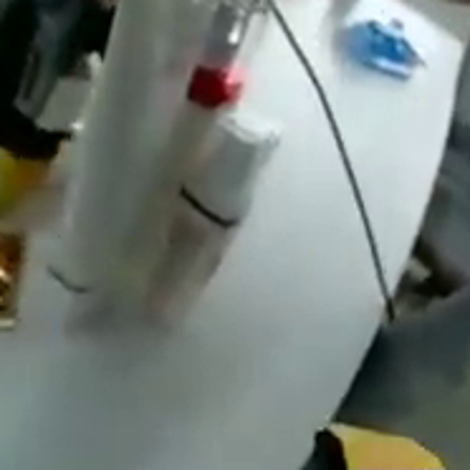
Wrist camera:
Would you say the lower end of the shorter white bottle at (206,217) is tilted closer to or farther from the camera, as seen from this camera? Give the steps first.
Ends: lower (154,319); upper (252,114)
Axis, upper to lower (right, down, forward): [-0.40, 0.73, 0.55]
Result: Farther.
